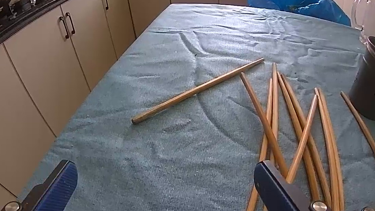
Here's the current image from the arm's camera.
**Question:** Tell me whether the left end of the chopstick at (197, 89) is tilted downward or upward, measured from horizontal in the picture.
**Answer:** down

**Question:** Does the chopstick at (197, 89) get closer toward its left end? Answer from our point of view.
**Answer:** yep

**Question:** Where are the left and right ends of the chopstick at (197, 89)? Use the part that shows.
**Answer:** (131, 120) and (263, 58)

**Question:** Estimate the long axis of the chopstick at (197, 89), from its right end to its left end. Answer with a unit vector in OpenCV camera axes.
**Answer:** x=-0.82, y=0.40, z=-0.41

